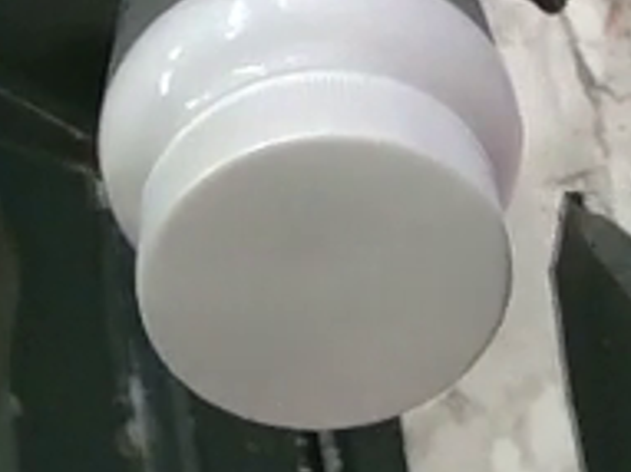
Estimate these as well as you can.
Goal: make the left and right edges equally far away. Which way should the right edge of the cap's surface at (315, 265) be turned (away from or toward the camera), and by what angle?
Turn it 1 degree away from the camera

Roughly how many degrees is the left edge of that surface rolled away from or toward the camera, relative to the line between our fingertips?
0 degrees

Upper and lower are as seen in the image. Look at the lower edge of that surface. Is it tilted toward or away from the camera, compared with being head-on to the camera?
Away from the camera

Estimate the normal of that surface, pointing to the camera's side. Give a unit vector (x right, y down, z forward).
(-0.01, 0.52, -0.85)

